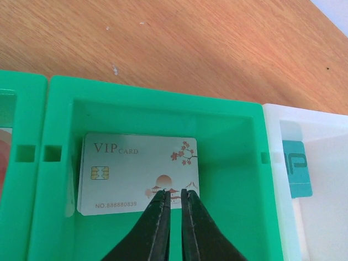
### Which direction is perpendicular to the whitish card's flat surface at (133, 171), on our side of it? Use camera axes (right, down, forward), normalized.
[0.38, -0.22, -0.90]

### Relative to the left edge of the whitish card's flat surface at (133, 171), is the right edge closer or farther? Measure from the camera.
Farther.

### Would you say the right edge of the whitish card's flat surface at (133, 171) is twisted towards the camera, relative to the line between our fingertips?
Nope.

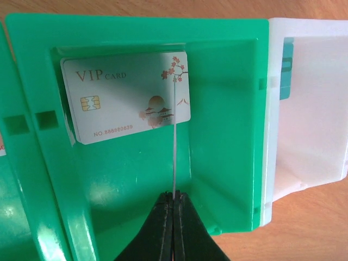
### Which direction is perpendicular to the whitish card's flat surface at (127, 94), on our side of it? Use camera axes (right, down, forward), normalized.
[0.48, 0.25, -0.84]

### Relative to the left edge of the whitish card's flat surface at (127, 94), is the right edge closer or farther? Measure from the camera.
Farther.

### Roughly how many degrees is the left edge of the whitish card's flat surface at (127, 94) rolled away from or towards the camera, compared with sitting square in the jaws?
29 degrees towards.

